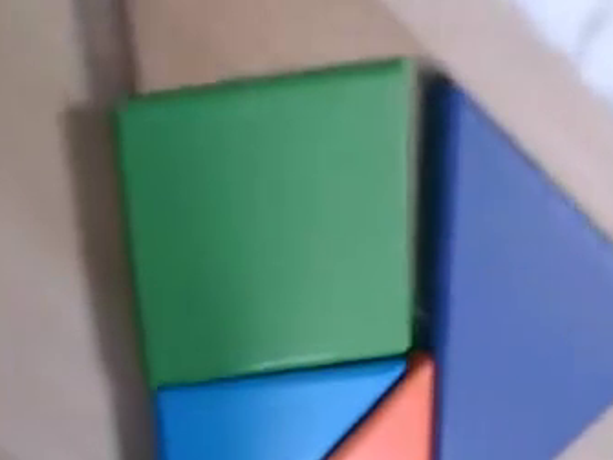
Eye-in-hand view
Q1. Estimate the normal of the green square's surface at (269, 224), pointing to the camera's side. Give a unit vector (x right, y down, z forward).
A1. (0.16, 0.11, -0.98)

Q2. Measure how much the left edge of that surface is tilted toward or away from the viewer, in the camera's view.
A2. Toward by 7°

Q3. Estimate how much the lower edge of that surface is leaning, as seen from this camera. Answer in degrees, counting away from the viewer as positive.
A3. 6

